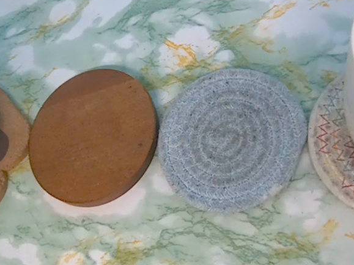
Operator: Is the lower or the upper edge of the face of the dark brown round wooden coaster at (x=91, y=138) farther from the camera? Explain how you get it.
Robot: Normal (right, down, forward): [-0.24, -0.41, -0.88]
Result: the upper edge
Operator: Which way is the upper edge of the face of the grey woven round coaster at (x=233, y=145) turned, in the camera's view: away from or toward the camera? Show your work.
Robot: Normal (right, down, forward): [-0.23, -0.40, -0.89]
Result: away from the camera
